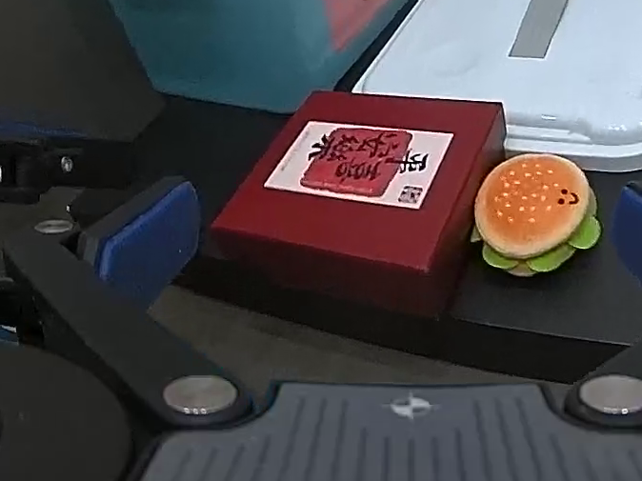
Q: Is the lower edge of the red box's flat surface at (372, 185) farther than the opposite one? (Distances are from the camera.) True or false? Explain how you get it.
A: Normal (right, down, forward): [-0.27, -0.65, -0.71]
Result: False.
